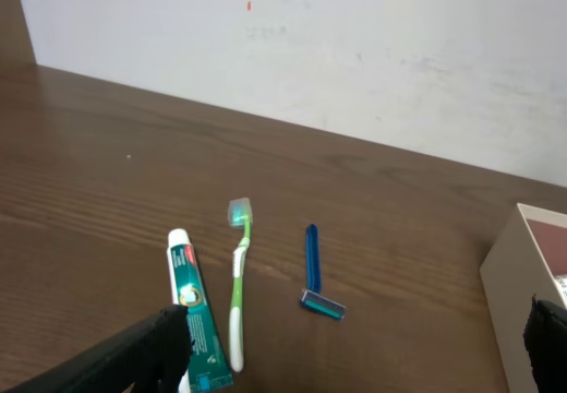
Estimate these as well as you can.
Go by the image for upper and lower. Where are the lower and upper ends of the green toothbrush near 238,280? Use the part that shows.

233,372 and 243,198

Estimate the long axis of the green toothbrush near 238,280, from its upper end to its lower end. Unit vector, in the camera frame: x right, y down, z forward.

x=0.05, y=0.57, z=-0.82

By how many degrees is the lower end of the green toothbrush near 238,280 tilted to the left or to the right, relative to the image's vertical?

3° left

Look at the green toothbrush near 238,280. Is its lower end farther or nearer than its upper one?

nearer

